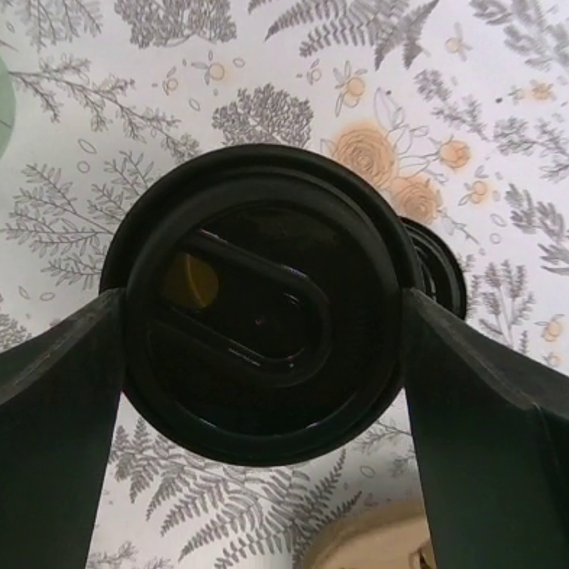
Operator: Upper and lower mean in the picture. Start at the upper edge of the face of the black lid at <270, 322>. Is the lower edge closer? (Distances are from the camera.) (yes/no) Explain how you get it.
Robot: Normal (right, down, forward): (0.00, 0.17, -0.98)
Result: No
